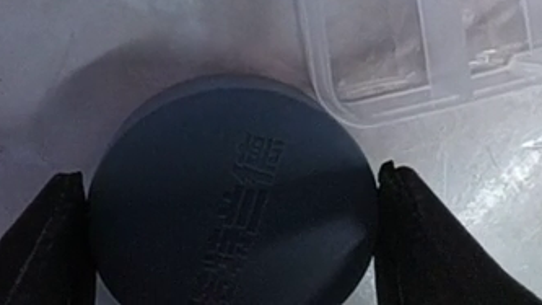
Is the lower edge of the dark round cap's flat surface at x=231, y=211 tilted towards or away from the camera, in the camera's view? Away.
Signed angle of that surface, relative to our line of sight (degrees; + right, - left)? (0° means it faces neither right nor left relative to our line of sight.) 2
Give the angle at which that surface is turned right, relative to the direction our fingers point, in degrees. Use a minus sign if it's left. 2
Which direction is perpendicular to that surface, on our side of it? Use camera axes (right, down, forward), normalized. x=0.10, y=0.15, z=-0.98
